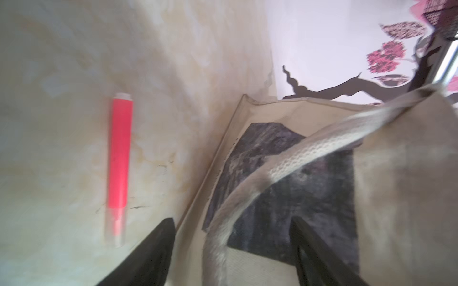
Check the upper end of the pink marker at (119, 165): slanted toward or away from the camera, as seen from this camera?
toward
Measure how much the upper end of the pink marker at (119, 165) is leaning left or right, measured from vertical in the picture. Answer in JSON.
{"direction": "right", "degrees": 2}
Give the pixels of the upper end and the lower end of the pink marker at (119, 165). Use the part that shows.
(122, 93) and (115, 248)
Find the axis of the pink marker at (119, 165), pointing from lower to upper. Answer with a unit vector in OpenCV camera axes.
[0.10, -0.99, -0.13]
